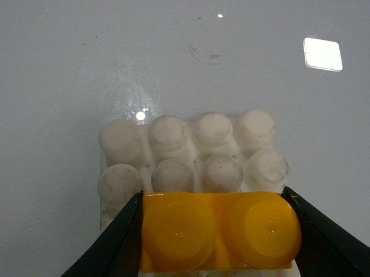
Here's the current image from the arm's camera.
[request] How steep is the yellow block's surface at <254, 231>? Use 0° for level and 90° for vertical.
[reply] 5 degrees
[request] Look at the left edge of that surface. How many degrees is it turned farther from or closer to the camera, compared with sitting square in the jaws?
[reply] 4 degrees closer
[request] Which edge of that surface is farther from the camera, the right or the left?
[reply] right
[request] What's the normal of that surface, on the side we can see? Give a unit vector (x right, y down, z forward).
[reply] [0.09, -0.35, -0.93]
